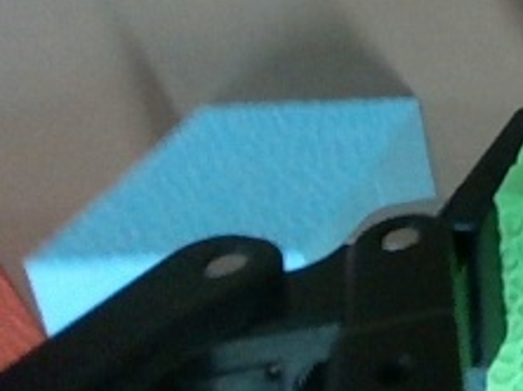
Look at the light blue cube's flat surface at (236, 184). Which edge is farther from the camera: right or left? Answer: Left
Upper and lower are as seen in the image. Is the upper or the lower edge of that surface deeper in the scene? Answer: Upper
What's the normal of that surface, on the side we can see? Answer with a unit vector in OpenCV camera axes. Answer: [-0.26, -0.82, -0.51]
